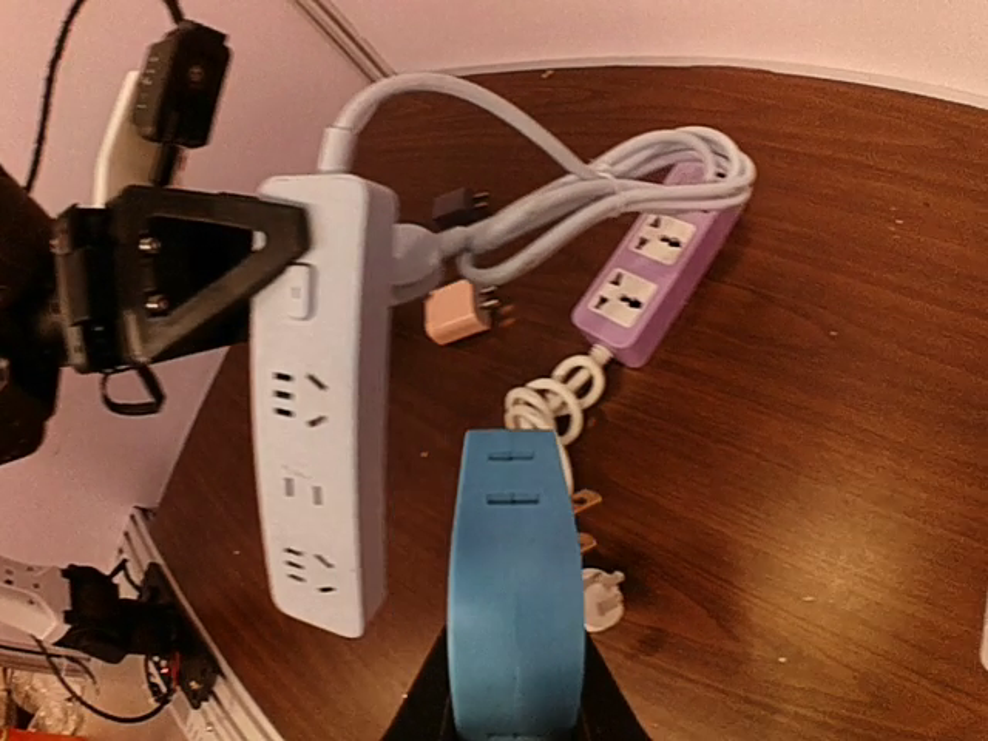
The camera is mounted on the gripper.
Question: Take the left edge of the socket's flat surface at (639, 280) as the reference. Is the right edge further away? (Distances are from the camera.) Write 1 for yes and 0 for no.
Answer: 0

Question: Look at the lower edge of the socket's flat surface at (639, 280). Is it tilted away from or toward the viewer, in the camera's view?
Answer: toward

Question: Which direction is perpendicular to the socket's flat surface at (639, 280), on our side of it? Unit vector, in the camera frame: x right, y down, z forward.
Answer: (-0.49, -0.36, -0.79)

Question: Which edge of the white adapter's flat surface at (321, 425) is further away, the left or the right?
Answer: left

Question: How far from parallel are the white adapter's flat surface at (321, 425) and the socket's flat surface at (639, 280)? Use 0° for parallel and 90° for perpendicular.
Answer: 38 deg

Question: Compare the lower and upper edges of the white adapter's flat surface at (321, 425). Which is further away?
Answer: lower

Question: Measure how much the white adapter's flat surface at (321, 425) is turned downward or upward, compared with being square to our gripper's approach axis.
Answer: 13 deg up

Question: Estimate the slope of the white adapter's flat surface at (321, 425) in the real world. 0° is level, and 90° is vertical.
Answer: 38 deg

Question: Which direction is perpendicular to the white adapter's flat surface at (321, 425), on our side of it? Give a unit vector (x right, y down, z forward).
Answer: (-0.20, 0.20, -0.96)

